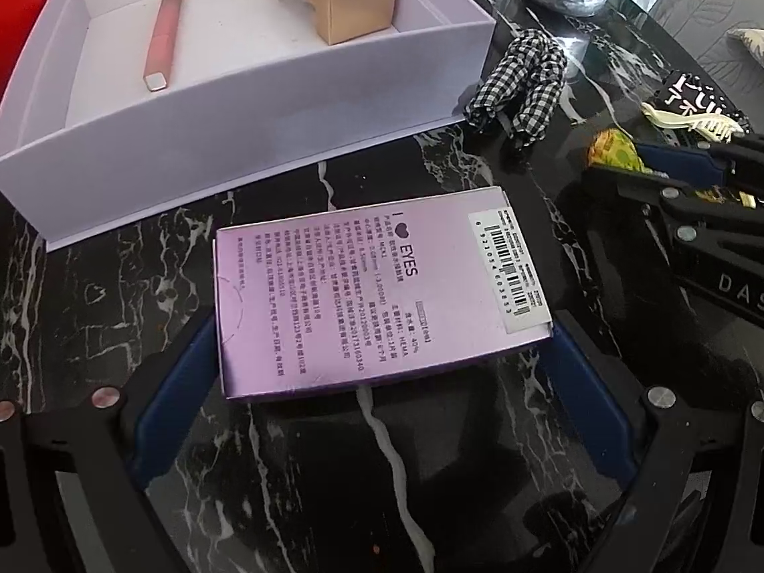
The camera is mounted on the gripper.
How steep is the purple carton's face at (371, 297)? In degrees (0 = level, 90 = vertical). 6 degrees
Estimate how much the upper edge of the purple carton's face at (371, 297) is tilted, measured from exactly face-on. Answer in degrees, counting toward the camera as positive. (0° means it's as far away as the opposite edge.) -16
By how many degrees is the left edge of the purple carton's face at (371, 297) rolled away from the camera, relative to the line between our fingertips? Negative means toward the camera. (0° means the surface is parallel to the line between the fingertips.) 0
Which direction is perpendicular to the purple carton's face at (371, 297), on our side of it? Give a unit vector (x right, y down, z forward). (0.02, -0.30, -0.95)
